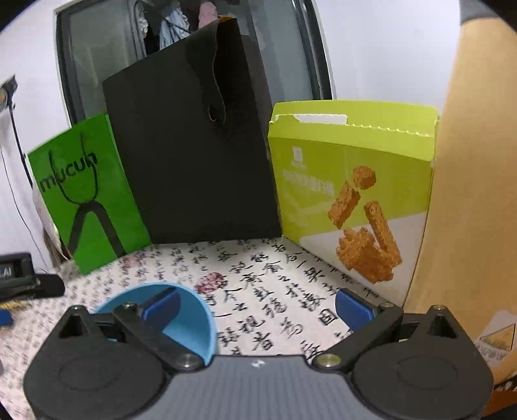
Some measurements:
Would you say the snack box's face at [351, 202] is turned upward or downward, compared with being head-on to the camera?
downward
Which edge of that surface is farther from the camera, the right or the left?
the left edge
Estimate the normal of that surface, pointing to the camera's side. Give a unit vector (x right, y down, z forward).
(-0.83, 0.35, -0.43)
